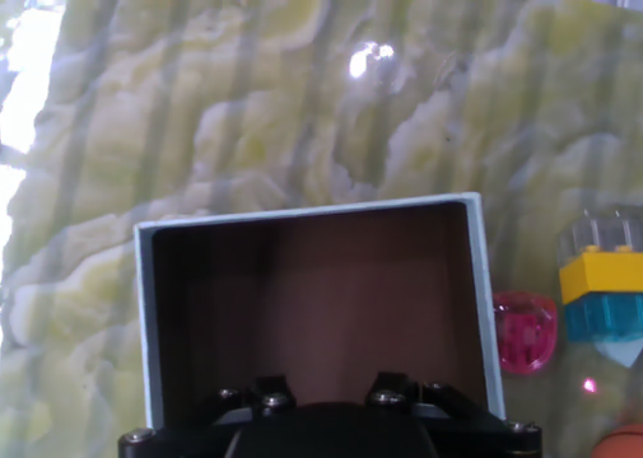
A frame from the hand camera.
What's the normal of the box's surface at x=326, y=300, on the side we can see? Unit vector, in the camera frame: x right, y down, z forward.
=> x=0.00, y=-0.05, z=-1.00
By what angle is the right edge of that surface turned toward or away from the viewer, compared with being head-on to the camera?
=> 1 degree away
